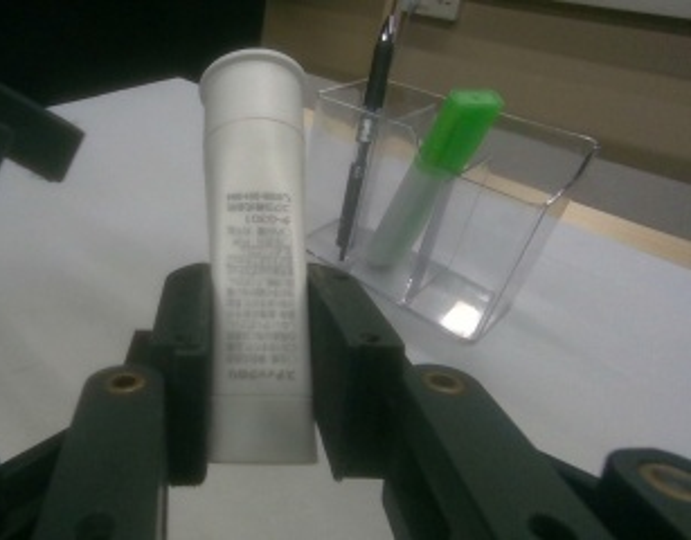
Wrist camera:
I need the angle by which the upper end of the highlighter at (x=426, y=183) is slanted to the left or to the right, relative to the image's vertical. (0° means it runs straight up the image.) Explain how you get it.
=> Ends: upper (x=484, y=87); lower (x=374, y=267)
Result: 31 degrees right
